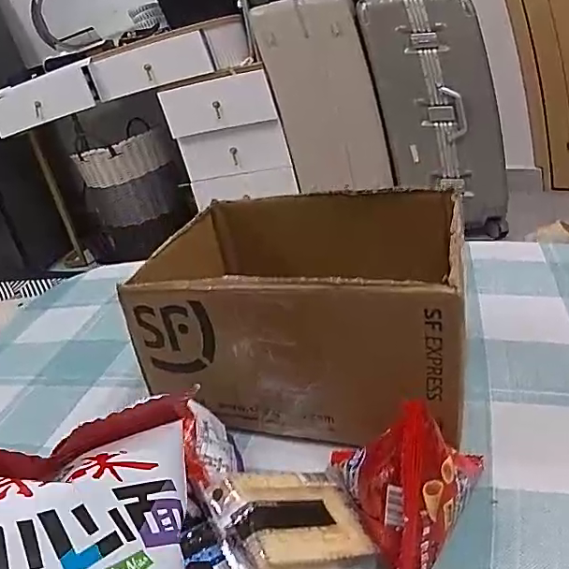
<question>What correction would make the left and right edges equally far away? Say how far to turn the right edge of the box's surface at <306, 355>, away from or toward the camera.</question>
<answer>turn it 22 degrees away from the camera</answer>
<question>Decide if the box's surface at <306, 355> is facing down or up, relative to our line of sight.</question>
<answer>down</answer>
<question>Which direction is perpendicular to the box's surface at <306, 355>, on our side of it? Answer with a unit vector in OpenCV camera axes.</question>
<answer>[-0.33, 0.44, -0.83]</answer>
